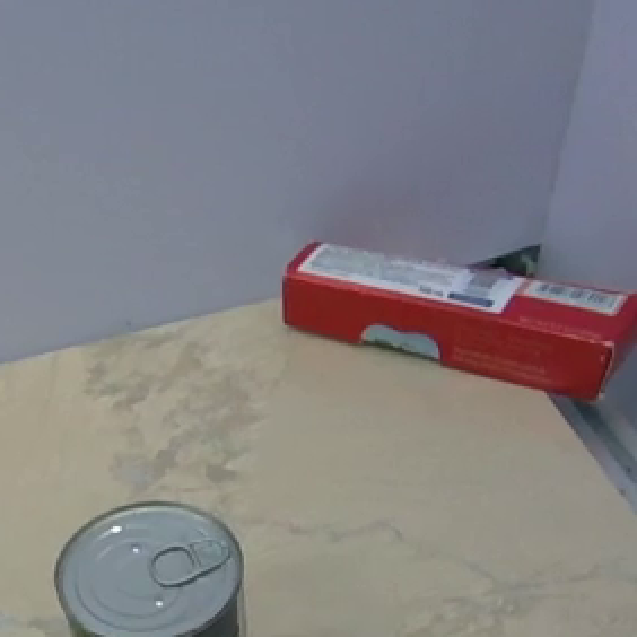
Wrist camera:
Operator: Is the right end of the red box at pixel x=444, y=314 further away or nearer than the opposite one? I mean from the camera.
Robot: nearer
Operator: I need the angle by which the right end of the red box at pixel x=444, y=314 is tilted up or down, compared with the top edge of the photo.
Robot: down by 13 deg
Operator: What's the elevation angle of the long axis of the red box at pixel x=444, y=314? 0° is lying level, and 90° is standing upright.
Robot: 2 deg
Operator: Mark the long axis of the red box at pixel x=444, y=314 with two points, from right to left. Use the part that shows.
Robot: x=630, y=356 and x=283, y=278
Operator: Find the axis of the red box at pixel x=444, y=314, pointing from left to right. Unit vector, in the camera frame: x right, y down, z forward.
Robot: (0.89, 0.27, -0.37)
